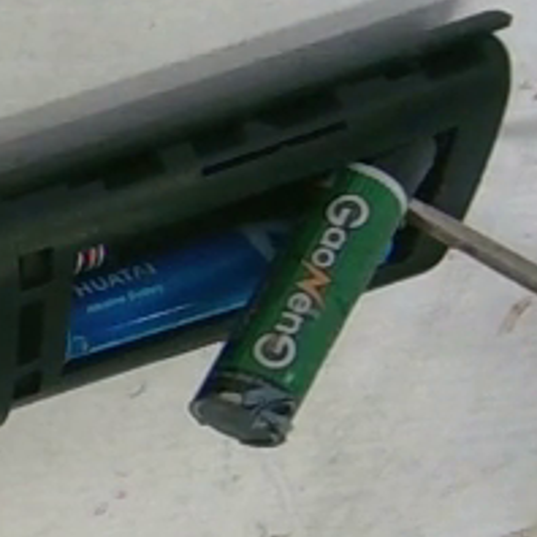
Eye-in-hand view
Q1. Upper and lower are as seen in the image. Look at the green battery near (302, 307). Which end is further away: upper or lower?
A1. upper

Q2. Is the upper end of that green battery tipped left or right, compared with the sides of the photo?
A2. right

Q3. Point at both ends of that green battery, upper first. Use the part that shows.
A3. (379, 169) and (229, 437)

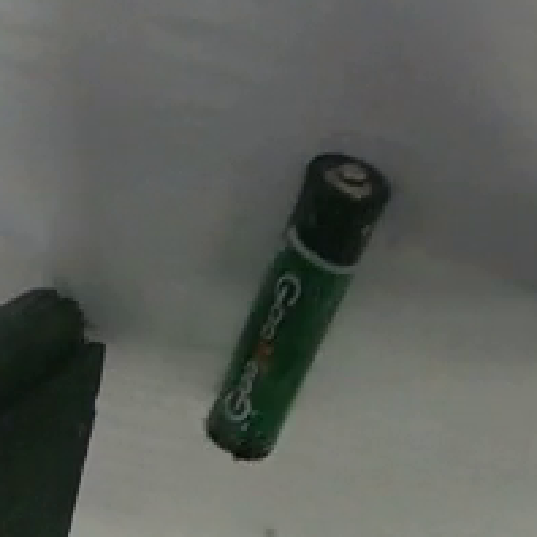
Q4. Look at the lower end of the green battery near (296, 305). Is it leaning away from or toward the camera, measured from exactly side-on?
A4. away

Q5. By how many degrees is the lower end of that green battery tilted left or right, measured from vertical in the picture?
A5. 24° left

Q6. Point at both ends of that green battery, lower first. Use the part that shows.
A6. (230, 455) and (360, 160)

